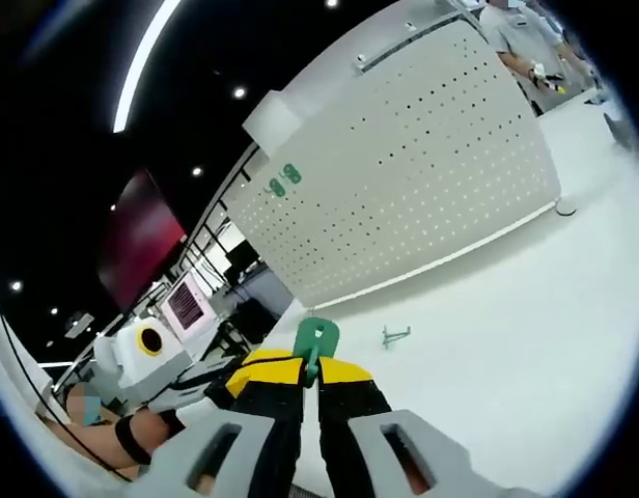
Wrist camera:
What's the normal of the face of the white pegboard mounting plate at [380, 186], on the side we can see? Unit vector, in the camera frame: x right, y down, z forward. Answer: x=-0.38, y=0.50, z=-0.78
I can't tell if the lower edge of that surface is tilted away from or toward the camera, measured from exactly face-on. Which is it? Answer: away
